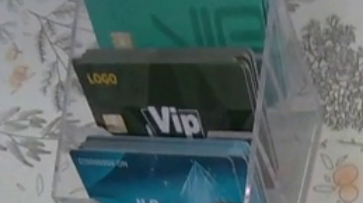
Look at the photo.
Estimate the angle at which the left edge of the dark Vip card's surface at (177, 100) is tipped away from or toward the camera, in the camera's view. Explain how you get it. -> Normal (right, down, forward): [-0.56, 0.26, -0.79]
Result: 36° away.
